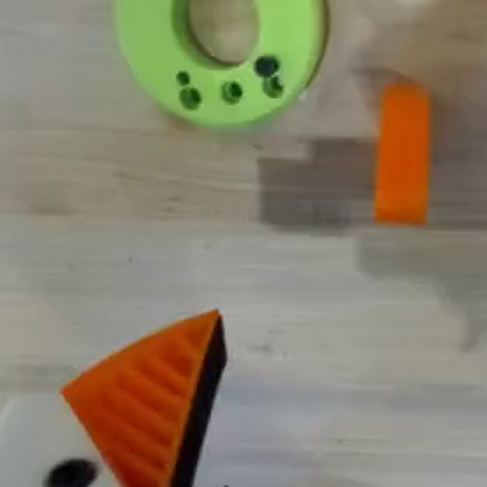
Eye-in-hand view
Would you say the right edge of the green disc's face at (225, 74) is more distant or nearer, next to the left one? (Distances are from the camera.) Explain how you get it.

Normal (right, down, forward): x=-0.23, y=0.35, z=-0.91
Result: Nearer.

